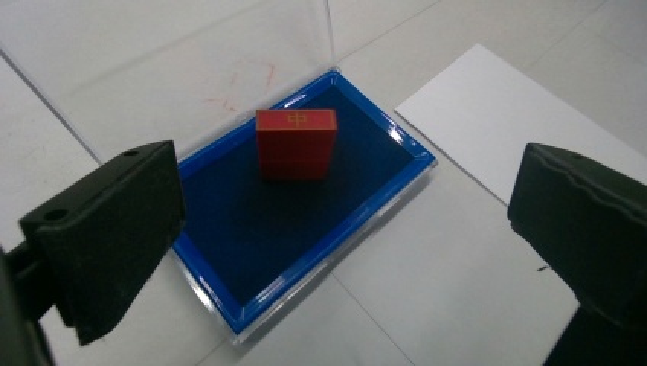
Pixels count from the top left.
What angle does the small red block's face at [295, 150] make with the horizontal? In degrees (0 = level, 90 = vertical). 88 degrees.
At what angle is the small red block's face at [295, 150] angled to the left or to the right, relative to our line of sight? Right by 3 degrees.
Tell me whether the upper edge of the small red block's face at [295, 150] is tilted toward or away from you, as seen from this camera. Toward.
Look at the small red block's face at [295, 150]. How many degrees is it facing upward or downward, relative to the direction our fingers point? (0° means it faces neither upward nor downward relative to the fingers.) Down by 44 degrees.
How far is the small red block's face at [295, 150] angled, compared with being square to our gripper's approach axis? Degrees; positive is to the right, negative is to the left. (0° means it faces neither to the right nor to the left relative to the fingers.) 6
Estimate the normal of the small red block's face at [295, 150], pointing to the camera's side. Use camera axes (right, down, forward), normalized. (0.08, 0.88, -0.47)
